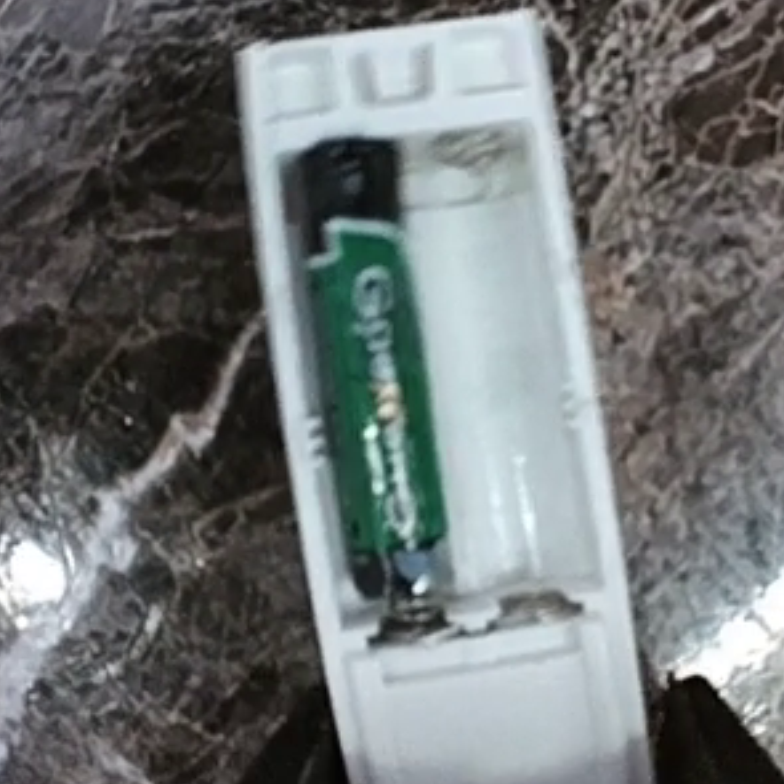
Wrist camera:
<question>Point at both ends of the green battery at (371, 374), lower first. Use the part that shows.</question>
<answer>(404, 609) and (344, 138)</answer>
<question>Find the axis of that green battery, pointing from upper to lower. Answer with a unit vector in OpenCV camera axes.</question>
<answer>x=0.13, y=0.99, z=-0.03</answer>
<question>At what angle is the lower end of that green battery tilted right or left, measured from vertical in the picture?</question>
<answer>7 deg right.</answer>
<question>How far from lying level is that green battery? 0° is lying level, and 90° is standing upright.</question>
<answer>2 deg.</answer>
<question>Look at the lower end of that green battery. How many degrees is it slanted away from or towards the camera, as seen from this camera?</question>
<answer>3 deg towards.</answer>
